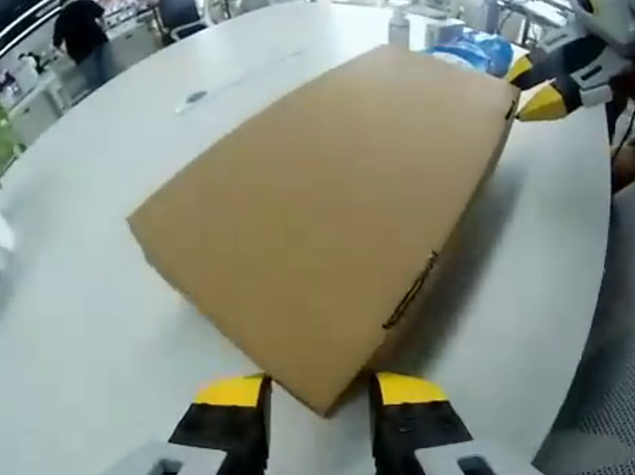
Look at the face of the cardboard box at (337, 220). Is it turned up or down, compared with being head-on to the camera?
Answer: up
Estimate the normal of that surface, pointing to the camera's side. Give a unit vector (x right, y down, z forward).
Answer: (-0.07, -0.55, -0.83)
